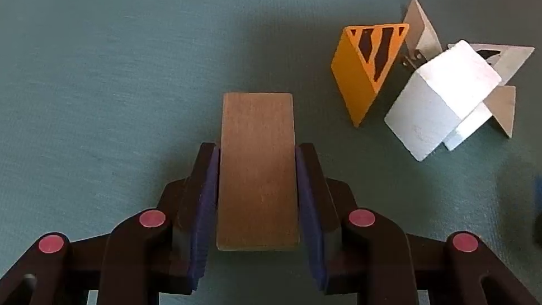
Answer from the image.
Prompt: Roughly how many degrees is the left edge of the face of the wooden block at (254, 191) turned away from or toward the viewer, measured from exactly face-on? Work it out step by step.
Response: Normal (right, down, forward): [0.09, -0.25, -0.96]
Result: toward by 3 degrees

